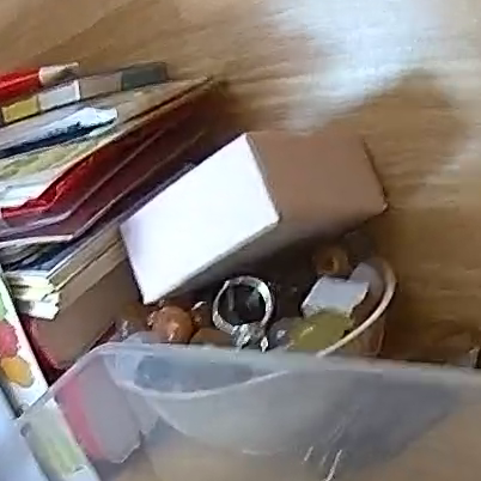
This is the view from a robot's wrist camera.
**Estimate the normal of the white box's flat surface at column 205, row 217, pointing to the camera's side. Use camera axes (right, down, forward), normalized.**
[-0.62, 0.17, -0.77]

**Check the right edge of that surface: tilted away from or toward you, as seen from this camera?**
toward me

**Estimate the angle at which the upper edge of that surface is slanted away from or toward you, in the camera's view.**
11 degrees toward me

